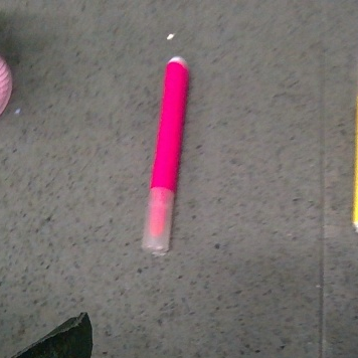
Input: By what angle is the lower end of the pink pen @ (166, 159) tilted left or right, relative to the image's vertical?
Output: 8 degrees left
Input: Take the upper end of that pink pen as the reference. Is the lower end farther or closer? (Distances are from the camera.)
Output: closer
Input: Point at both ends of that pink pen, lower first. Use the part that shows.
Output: (154, 253) and (180, 57)
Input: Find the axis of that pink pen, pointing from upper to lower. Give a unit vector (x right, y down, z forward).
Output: (-0.11, 0.88, -0.47)
